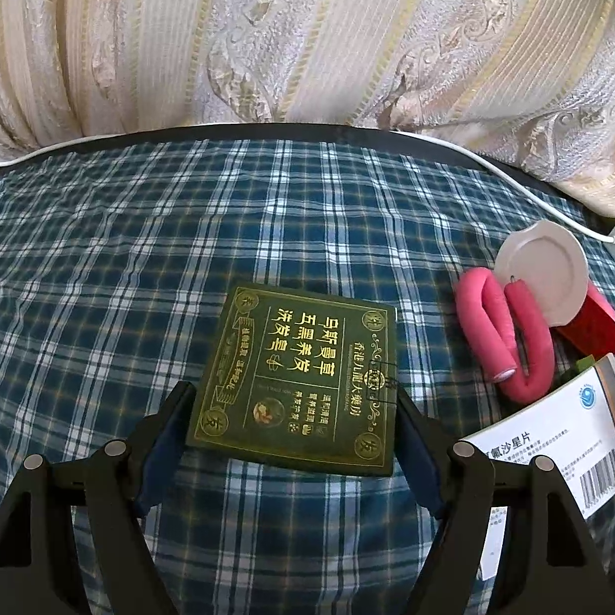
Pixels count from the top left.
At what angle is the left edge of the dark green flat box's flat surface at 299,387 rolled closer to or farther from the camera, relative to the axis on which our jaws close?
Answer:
2° closer.
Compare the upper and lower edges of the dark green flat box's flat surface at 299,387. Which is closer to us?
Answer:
Lower.
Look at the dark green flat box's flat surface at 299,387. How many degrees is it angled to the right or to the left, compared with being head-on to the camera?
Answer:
5° right.
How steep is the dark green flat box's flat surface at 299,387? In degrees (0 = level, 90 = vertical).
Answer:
1°.
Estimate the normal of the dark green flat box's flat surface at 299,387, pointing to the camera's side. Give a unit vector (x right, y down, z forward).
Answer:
[0.10, -0.57, -0.82]
